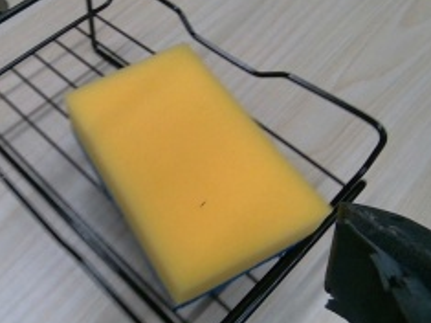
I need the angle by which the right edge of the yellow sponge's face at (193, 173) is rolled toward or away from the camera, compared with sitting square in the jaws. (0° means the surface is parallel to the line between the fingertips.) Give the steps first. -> Normal (right, down, forward): (0.14, -0.55, -0.82)
Line between the fingertips: (0.97, 0.01, 0.25)
Result: 4 degrees toward
